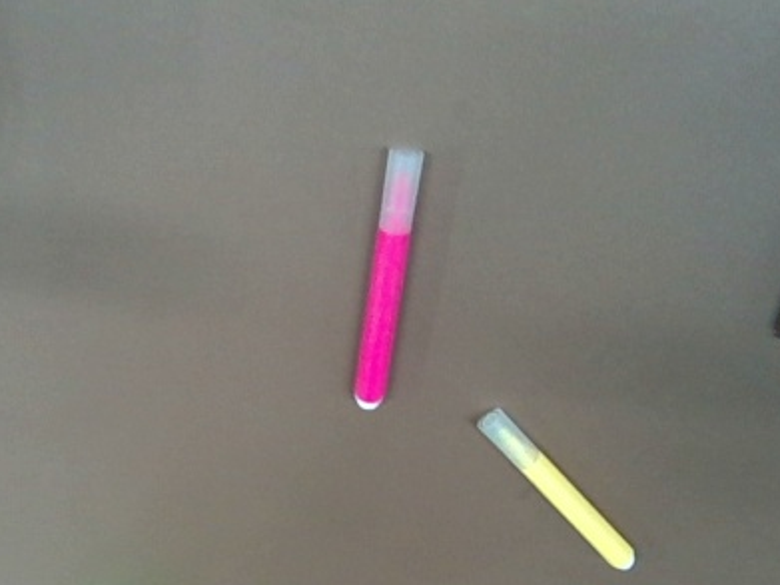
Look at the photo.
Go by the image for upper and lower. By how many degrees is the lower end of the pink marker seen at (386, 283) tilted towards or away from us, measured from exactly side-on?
Away by 21 degrees.

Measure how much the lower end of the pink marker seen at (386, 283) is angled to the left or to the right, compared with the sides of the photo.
Left by 9 degrees.

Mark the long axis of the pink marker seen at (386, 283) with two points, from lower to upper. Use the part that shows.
(367, 408) and (407, 149)

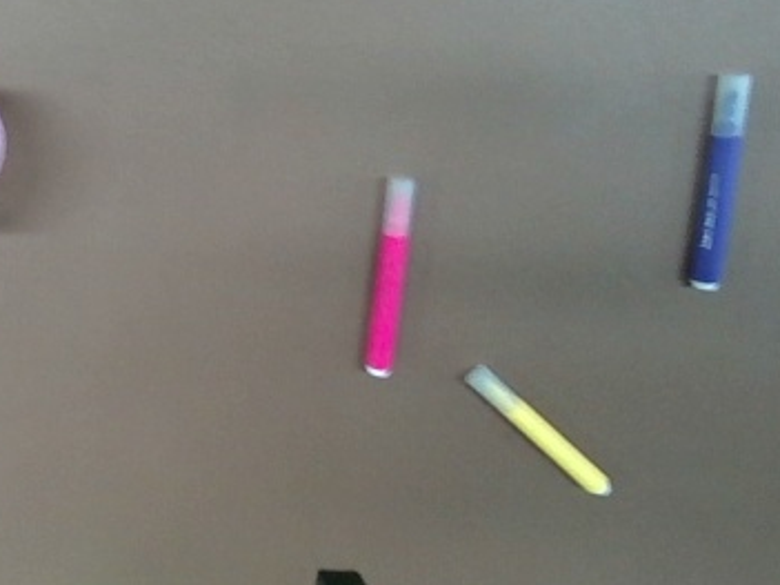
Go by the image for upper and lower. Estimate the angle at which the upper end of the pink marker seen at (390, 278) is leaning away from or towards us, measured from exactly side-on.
Towards by 16 degrees.

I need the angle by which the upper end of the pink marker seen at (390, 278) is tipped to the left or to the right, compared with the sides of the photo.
Right by 7 degrees.

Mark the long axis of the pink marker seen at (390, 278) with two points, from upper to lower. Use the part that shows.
(402, 178) and (377, 376)

